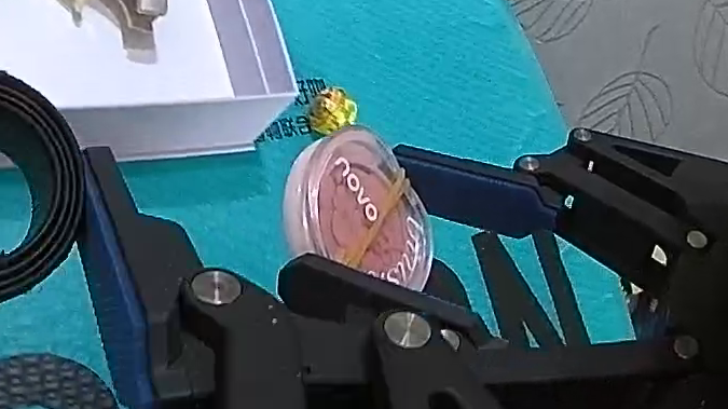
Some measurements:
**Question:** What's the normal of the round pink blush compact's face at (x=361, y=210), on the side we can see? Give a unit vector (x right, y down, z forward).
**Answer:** [0.71, -0.28, -0.65]

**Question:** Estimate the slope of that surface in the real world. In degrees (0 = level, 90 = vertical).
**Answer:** 11°

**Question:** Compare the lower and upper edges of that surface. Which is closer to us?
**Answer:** Lower

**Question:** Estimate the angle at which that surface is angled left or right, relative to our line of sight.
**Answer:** 47° right

